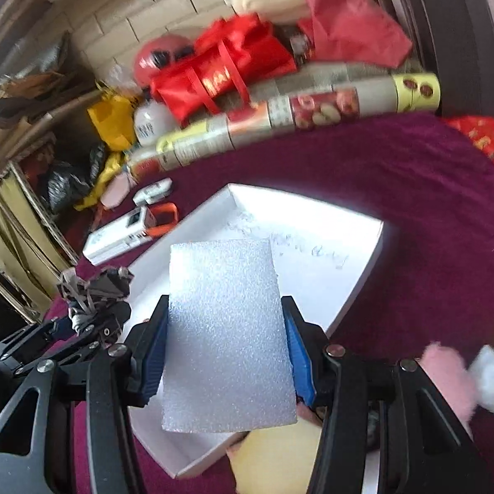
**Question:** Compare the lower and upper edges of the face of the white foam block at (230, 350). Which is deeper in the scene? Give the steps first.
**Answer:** Normal (right, down, forward): [0.05, -0.57, -0.82]
Result: upper

